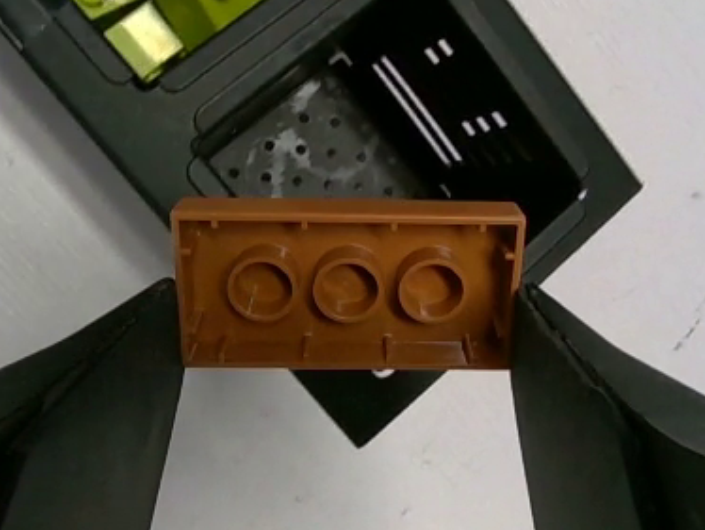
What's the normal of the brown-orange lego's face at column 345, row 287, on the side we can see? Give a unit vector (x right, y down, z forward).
[0.00, 0.32, -0.95]
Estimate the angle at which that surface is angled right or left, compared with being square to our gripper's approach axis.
3 degrees right
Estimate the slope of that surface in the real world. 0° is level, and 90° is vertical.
19 degrees
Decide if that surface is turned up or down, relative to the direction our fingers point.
Up
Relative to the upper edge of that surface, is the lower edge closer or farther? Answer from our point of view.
Farther
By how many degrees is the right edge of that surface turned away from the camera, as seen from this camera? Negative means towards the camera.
0
